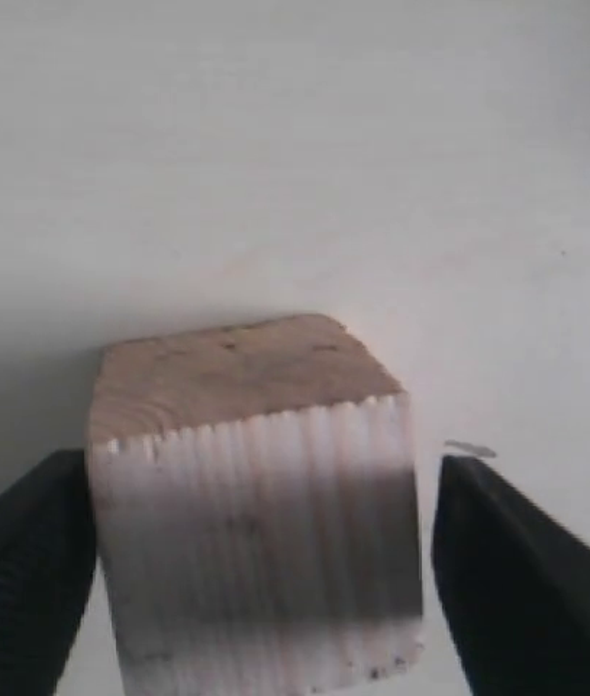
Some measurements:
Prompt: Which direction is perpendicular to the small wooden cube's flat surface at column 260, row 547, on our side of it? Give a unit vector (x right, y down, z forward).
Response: (0.21, 0.27, -0.94)

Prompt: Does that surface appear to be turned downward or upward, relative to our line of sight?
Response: down

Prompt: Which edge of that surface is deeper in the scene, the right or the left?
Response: right

